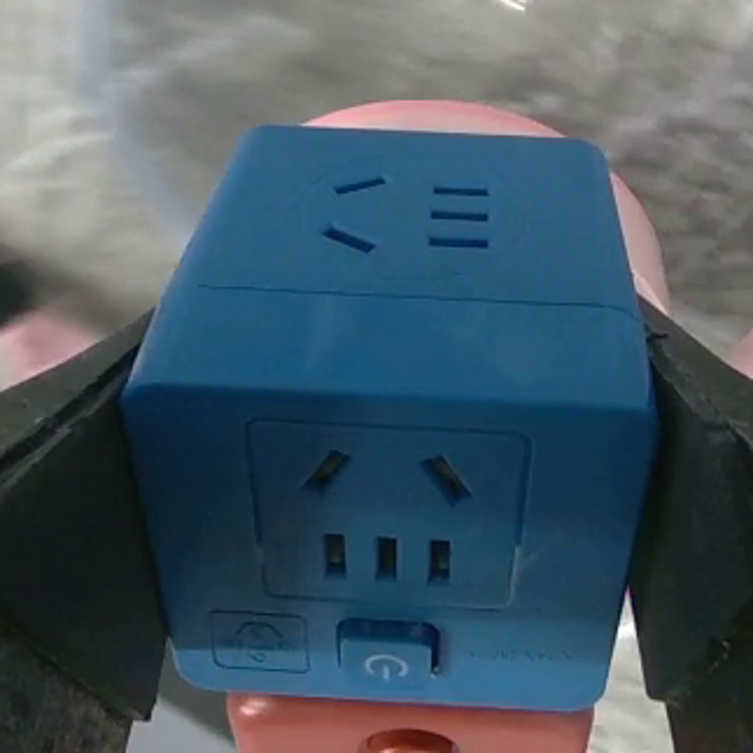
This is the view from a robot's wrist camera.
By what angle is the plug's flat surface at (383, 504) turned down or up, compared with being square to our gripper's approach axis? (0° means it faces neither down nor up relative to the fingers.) Up by 21°
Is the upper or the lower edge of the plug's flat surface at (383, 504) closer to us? Upper
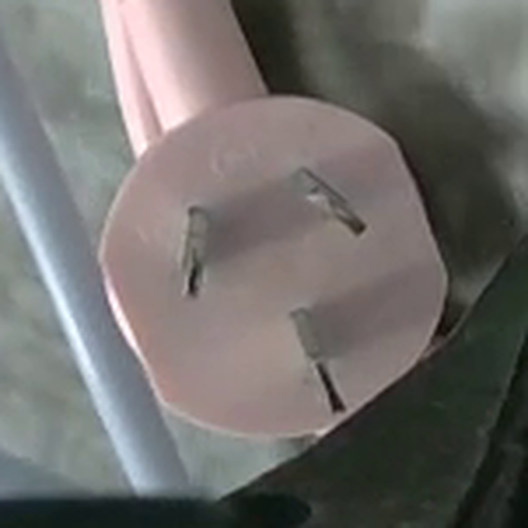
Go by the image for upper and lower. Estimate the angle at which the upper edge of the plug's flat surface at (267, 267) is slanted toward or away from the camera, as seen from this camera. Toward by 6°
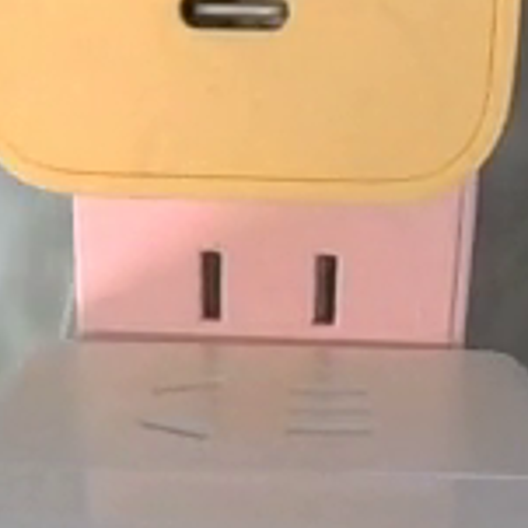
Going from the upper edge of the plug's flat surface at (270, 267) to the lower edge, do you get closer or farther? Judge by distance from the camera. Farther
